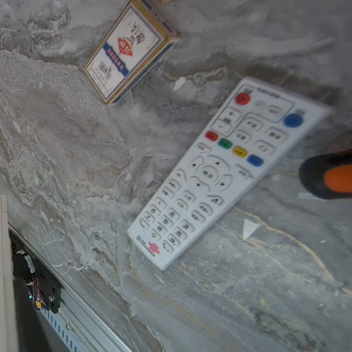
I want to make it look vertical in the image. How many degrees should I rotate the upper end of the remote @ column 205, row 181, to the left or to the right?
turn it 39 degrees to the left
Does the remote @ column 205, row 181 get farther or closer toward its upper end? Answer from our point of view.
closer
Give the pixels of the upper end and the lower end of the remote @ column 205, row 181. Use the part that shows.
column 283, row 86 and column 144, row 256
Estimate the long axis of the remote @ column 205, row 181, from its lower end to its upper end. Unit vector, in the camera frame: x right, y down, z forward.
[0.48, -0.78, -0.41]
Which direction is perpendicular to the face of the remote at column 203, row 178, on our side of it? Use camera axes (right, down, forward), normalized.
[-0.45, 0.18, -0.87]
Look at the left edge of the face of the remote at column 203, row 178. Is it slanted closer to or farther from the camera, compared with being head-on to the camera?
farther from the camera
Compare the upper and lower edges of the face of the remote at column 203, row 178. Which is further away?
the lower edge
